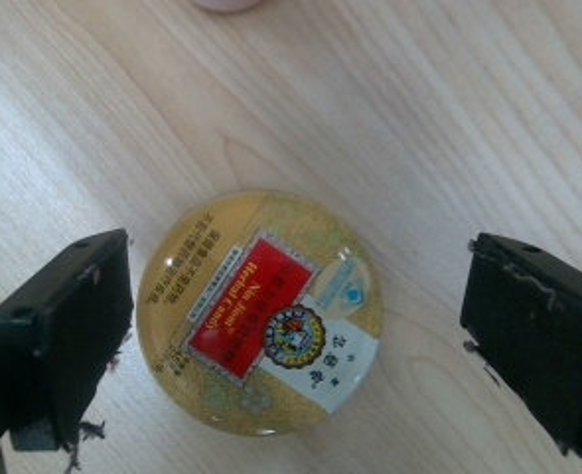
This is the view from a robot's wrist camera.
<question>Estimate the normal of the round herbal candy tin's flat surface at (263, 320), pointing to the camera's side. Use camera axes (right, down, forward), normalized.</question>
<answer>(0.12, -0.02, -0.99)</answer>
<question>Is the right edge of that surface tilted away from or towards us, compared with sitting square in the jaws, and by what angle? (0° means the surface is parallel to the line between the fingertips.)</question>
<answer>2 degrees away from us.</answer>
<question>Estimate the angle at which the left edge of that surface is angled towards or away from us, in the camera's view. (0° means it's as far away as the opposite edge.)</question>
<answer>3 degrees towards us.</answer>
